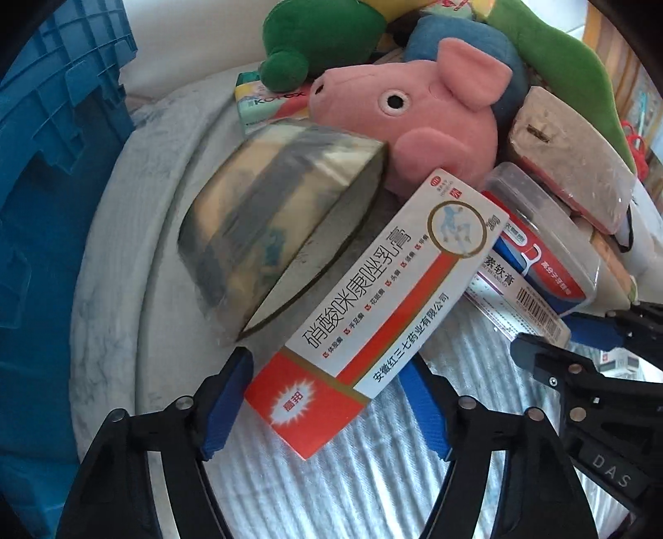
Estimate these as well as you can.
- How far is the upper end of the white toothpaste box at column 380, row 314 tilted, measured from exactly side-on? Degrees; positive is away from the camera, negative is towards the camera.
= 6
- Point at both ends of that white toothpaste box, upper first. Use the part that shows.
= column 476, row 188 and column 271, row 429
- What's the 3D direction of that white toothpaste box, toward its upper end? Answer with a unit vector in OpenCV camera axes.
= [0.66, -0.75, 0.07]
